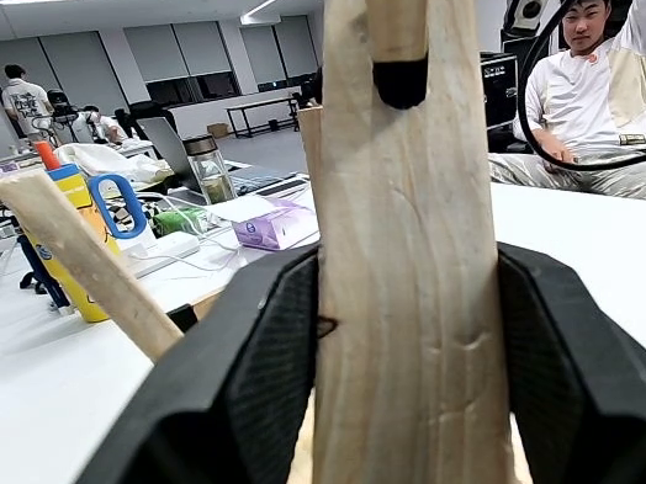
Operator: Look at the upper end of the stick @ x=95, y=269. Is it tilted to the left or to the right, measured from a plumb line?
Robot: Left
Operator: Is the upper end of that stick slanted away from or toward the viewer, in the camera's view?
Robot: Toward
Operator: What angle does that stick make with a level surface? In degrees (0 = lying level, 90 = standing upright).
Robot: 77°
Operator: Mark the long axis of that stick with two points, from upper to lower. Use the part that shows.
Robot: x=13, y=173 and x=168, y=350
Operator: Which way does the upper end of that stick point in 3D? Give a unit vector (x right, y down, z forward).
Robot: (-0.46, -0.82, -0.34)
